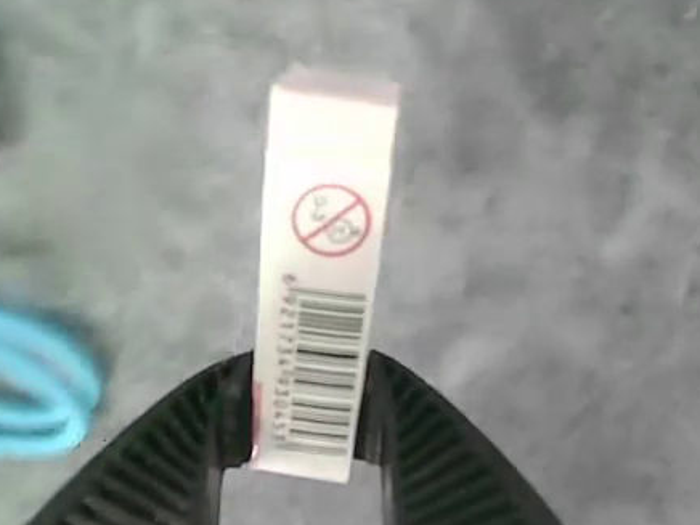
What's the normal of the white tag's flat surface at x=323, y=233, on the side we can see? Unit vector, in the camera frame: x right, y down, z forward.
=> [-0.01, 0.52, -0.86]
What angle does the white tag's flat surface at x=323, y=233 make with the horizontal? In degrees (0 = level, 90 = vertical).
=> 6°
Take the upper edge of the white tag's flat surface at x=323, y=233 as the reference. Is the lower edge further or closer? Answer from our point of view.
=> further
